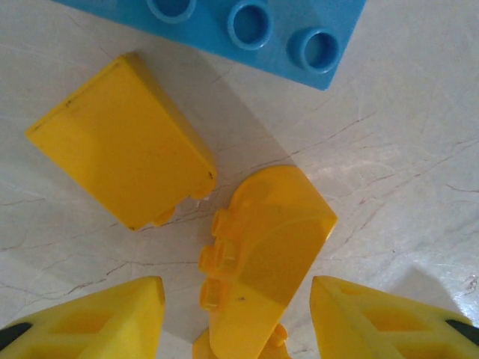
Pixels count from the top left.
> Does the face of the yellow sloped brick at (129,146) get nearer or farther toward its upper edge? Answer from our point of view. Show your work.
Normal (right, down, forward): [0.14, 0.45, -0.88]
Result: Nearer.
